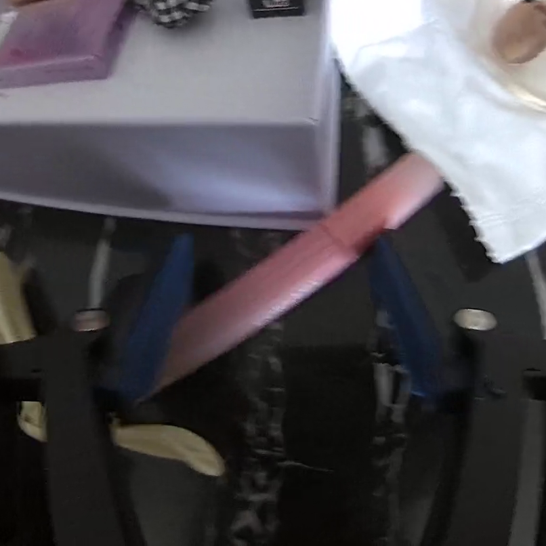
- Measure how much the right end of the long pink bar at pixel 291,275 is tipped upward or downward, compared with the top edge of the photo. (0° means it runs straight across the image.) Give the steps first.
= Ends: right 432,163; left 142,374
Result: up by 36 deg
